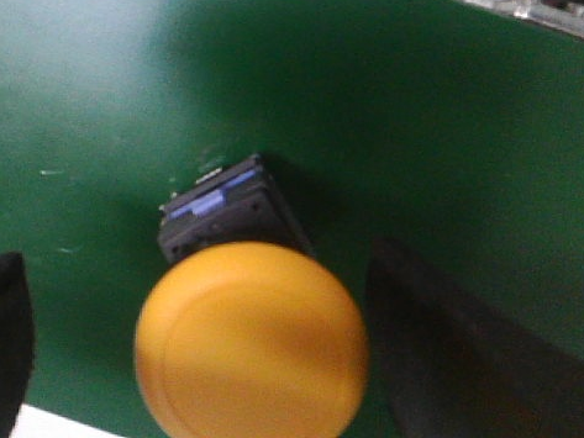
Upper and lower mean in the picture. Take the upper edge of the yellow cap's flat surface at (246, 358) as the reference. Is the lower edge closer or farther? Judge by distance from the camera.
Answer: farther
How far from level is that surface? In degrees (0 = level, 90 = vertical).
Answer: 6°
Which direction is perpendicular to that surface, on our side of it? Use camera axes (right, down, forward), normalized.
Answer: (0.08, 0.19, -0.98)
